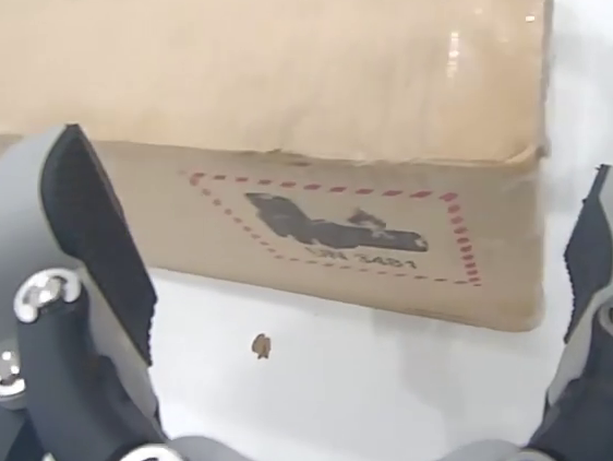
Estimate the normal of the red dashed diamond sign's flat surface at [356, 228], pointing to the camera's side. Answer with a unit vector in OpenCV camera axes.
(-0.26, 0.91, -0.33)
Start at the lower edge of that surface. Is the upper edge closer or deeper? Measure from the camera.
closer
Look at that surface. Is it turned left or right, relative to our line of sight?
left
